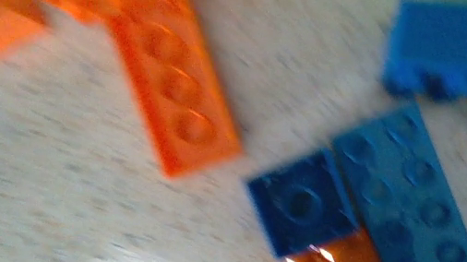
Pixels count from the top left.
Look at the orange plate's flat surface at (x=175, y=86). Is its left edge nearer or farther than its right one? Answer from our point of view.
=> Farther.
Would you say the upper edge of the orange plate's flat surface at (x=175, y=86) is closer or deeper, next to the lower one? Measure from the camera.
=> Deeper.
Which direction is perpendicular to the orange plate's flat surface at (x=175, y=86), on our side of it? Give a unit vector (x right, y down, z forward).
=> [-0.22, -0.09, -0.97]
